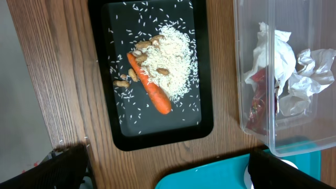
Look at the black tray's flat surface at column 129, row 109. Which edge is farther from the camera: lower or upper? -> lower
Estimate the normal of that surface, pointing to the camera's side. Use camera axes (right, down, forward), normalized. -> (0.16, 0.18, -0.97)
